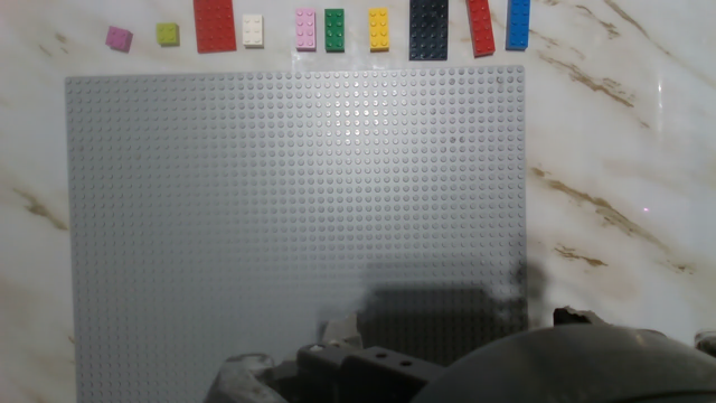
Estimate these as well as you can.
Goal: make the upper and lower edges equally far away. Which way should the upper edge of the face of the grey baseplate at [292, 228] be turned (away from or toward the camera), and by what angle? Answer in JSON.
{"turn": "away", "degrees": 4}
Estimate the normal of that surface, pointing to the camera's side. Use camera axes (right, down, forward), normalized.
x=-0.02, y=0.02, z=-1.00
